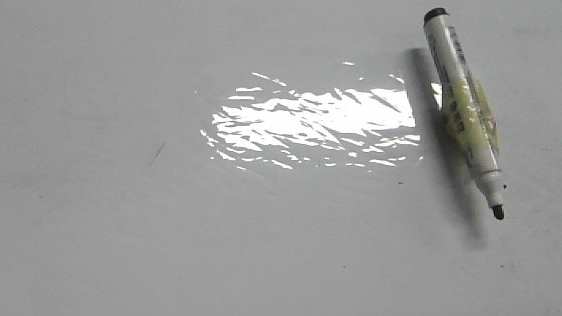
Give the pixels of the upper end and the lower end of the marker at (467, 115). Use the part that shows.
(432, 9) and (502, 219)

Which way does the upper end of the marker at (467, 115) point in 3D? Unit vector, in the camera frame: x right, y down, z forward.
[-0.18, -0.89, 0.42]

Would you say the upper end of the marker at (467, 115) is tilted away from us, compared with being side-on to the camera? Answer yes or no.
Yes

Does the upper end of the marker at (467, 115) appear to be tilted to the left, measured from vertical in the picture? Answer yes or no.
Yes

